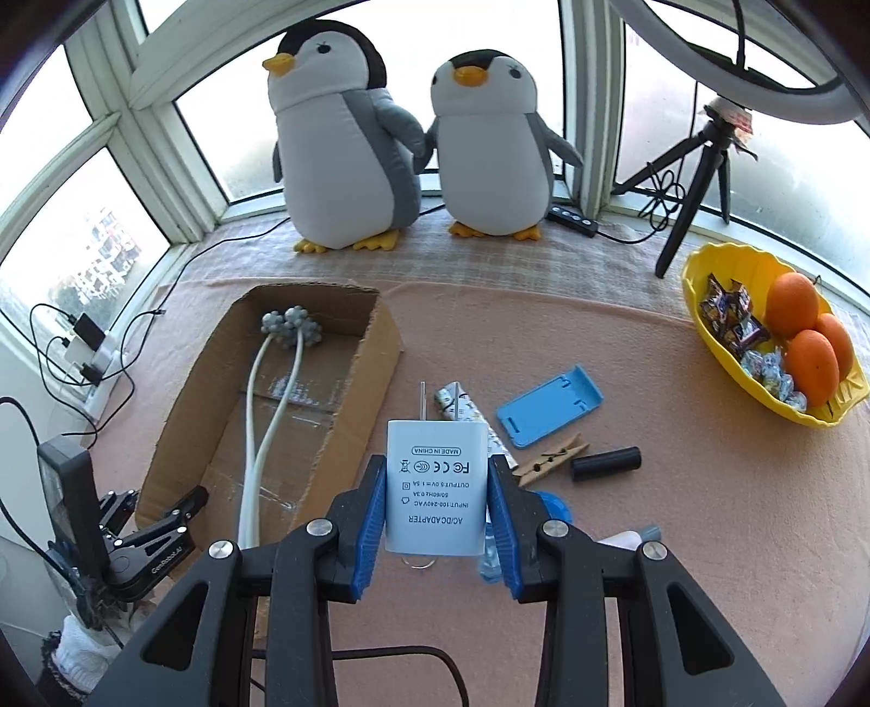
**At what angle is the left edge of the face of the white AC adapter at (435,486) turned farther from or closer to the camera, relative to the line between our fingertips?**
Farther from the camera by 4 deg.

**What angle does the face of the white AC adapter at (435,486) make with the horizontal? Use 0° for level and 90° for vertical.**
16 deg.

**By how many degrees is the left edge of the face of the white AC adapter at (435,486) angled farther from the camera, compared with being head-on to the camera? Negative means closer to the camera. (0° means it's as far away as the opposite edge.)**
4

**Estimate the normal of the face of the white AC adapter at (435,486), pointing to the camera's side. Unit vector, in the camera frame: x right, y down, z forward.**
[-0.07, -0.34, -0.94]

